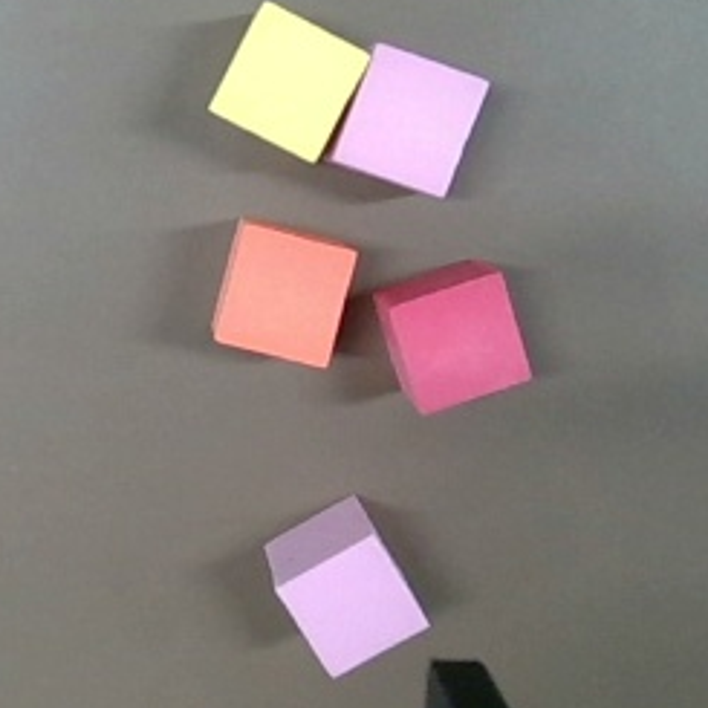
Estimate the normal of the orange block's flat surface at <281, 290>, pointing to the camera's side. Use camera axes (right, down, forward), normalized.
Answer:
[0.15, 0.19, -0.97]
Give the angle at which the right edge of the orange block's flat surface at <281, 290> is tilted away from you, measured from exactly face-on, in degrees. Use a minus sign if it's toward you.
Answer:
5
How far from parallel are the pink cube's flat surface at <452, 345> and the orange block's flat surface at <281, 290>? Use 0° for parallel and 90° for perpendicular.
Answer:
1°.
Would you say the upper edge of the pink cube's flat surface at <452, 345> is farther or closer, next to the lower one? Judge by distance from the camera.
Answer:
Closer.
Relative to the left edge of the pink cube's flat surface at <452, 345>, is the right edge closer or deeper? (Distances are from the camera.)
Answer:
Deeper.
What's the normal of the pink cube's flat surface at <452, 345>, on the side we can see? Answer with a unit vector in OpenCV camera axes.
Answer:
[0.13, 0.19, -0.97]
